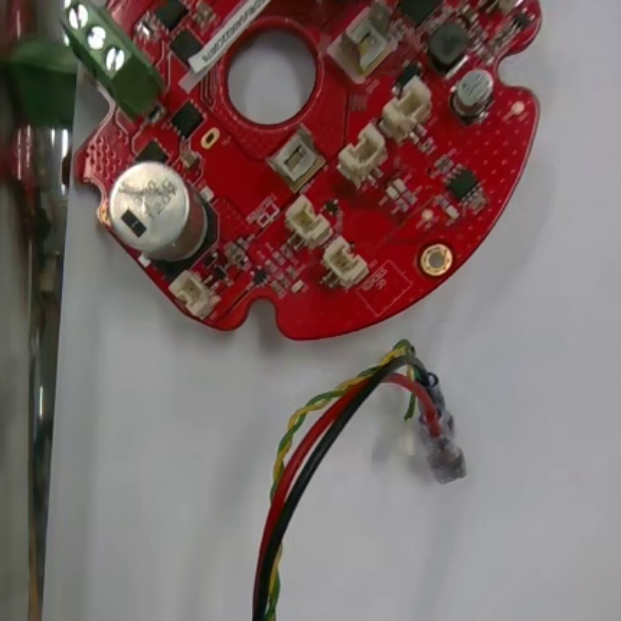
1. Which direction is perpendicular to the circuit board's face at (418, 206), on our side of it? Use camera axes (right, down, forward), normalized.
x=-0.07, y=-0.09, z=-0.99
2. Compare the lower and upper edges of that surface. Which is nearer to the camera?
Lower
